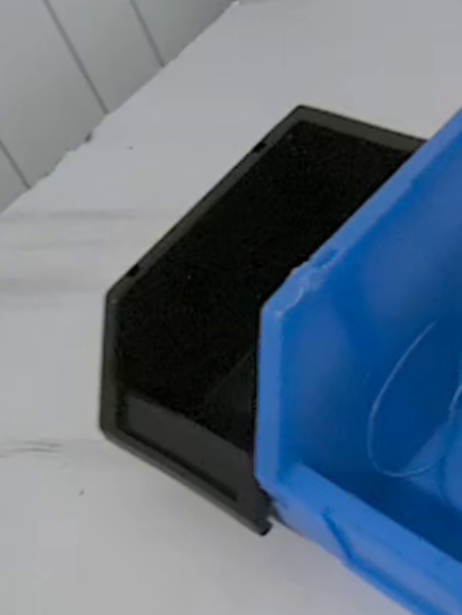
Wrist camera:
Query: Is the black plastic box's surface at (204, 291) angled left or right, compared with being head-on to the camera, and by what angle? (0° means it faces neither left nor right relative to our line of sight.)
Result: 37° right.
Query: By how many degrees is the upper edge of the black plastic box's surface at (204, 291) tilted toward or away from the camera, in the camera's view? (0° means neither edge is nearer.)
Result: 16° toward.
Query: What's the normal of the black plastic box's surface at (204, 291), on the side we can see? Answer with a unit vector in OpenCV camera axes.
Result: (0.60, 0.23, -0.77)
